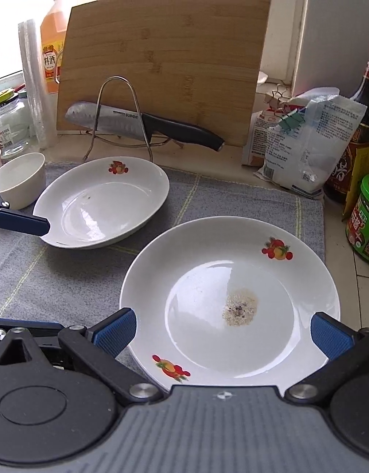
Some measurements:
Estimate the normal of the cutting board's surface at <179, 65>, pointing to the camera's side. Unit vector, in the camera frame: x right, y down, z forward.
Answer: (-0.32, 0.42, -0.85)
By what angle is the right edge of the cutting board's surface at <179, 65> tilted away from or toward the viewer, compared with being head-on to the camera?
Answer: toward by 21 degrees
